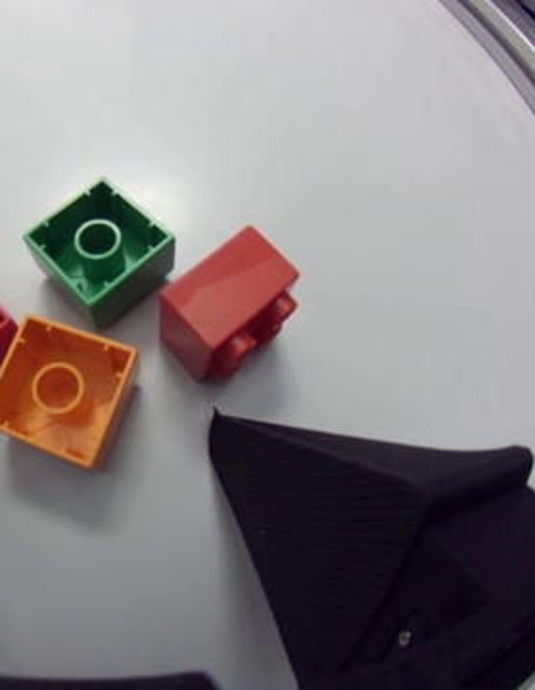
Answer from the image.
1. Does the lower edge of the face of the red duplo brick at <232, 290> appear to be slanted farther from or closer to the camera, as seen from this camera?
Closer to the camera.
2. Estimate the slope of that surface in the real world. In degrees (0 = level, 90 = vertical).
0°.
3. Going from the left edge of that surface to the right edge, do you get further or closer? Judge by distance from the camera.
Further.
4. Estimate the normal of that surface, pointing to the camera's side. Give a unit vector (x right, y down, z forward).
x=0.23, y=-0.32, z=-0.92
